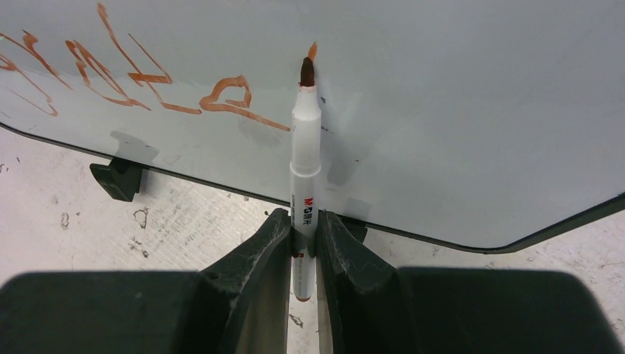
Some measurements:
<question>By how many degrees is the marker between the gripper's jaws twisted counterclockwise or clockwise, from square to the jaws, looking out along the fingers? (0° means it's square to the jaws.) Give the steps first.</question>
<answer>Ends: upper (307,43); lower (302,301)
Axis, lower to upper (right, down, forward): (0.03, -0.77, -0.64)
Fingers: (-0.01, -0.77, 0.64)
Result: CW by 1 degree</answer>
